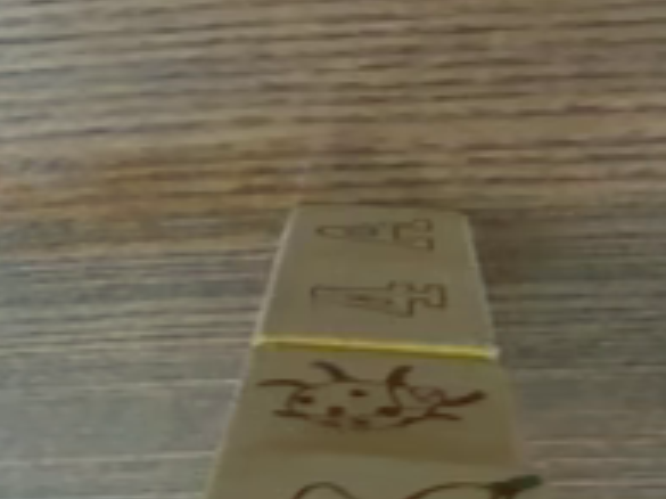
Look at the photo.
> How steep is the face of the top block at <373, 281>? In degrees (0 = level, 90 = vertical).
88 degrees
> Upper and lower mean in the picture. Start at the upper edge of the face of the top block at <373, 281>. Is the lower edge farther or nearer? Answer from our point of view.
nearer
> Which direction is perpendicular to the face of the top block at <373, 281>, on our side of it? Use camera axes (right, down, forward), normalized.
[0.03, -0.96, -0.29]
